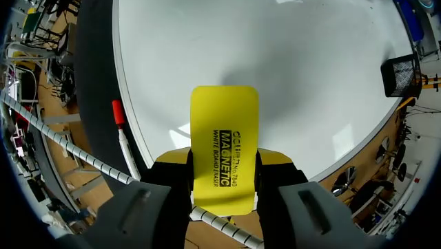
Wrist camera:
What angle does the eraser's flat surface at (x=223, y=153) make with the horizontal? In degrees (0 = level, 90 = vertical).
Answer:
8°
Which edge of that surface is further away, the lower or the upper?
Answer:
Lower
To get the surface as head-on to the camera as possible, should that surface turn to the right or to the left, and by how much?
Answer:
Turn it left by 1°
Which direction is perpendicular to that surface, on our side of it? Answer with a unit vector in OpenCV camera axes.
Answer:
x=0.00, y=0.09, z=-1.00
